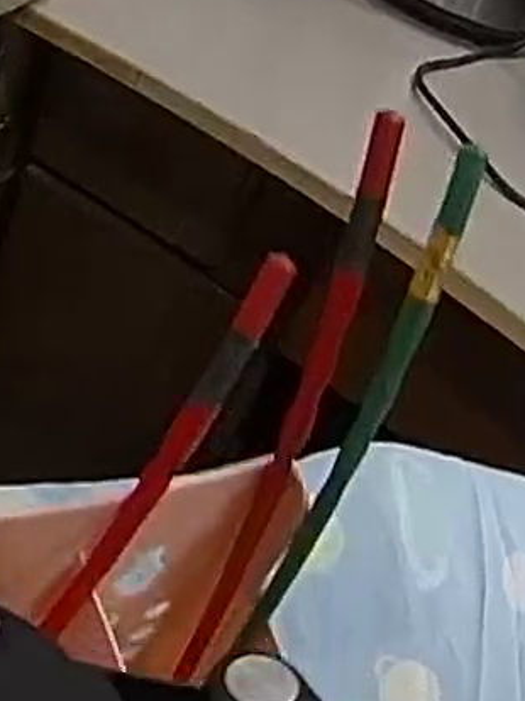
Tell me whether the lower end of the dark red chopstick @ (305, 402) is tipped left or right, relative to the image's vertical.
left

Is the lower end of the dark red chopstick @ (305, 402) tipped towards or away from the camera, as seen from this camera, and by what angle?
away by 23 degrees

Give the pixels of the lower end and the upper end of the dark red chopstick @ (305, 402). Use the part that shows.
(179, 679) and (392, 110)

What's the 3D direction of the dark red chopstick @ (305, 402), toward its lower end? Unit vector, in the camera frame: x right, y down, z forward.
[-0.30, 0.89, 0.34]

